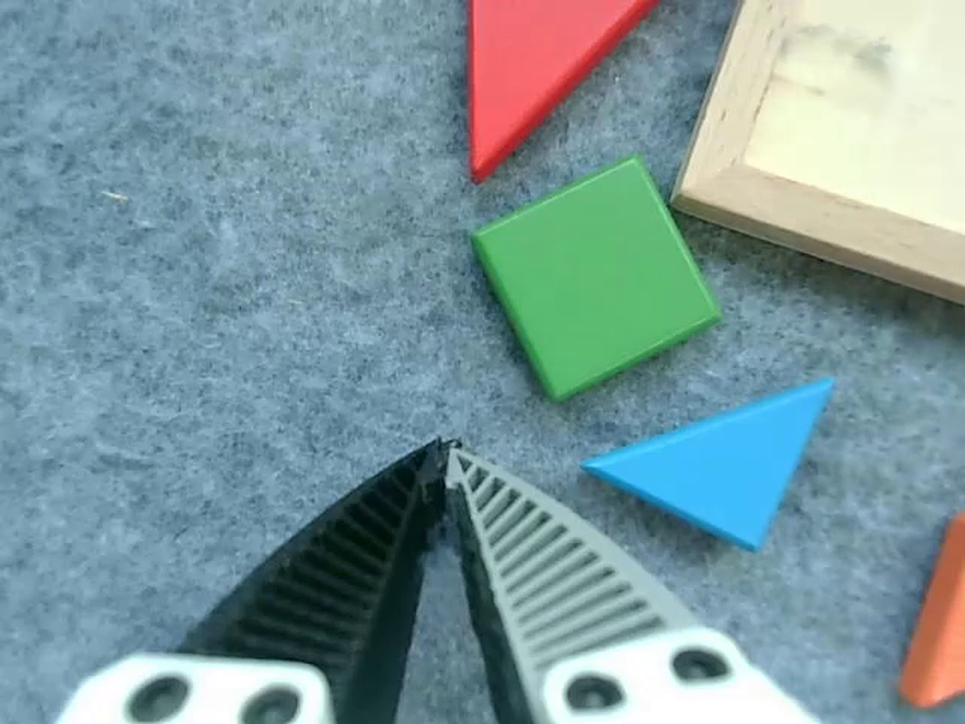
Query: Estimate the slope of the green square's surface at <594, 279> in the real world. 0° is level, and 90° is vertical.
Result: 1°.
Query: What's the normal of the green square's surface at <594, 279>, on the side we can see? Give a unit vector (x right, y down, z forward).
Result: (-0.04, -0.07, -1.00)
